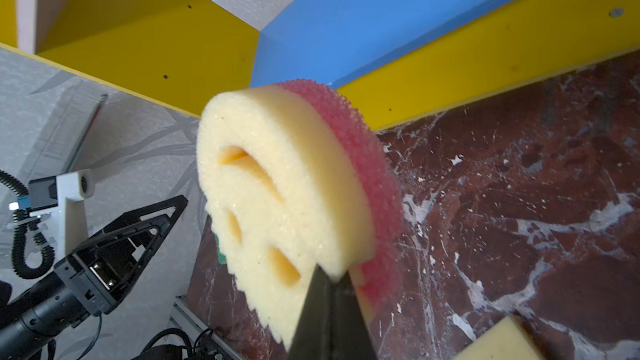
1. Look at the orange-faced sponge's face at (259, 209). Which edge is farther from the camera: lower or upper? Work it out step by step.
Normal (right, down, forward): [-0.63, 0.36, -0.69]
Result: The lower edge.
